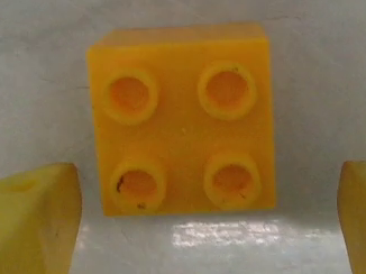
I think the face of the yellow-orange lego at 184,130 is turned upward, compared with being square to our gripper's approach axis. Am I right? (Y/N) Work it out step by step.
Normal (right, down, forward): (-0.07, 0.37, -0.93)
Fingers: (0.04, -0.65, 0.75)
Result: Y
